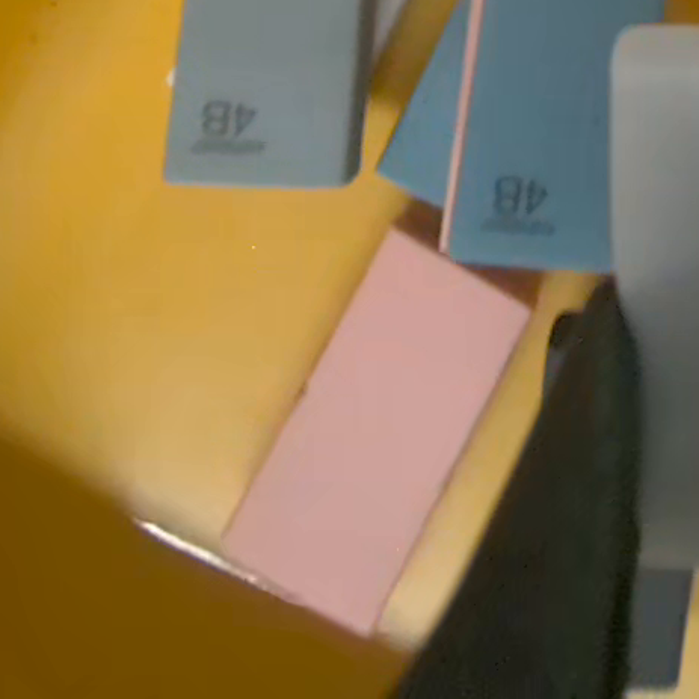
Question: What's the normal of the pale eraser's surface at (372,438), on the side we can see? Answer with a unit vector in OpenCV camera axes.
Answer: (-0.26, 0.30, -0.92)

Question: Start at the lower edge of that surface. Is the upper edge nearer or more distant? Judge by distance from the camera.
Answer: nearer

